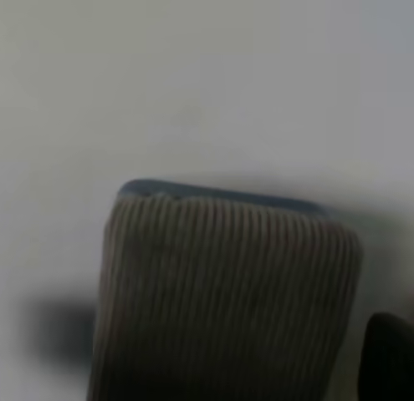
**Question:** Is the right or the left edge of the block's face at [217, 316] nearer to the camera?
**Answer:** the left edge

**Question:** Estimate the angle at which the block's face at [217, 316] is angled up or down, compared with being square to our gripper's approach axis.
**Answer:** 9 degrees up

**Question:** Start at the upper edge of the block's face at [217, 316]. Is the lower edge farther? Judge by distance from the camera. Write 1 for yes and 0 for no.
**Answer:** 1

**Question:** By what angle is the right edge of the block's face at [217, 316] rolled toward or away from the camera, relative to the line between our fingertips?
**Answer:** 2 degrees toward the camera

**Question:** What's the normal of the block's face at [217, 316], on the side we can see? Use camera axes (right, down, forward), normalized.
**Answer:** (0.11, 0.23, -0.97)

